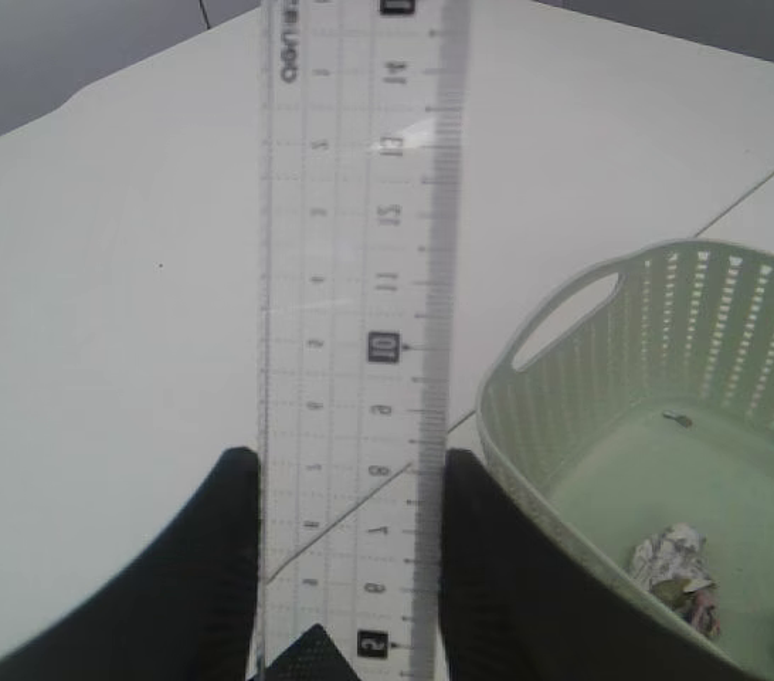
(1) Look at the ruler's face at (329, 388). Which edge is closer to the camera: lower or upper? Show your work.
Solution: Normal (right, down, forward): x=-0.06, y=0.20, z=-0.98
Result: Upper
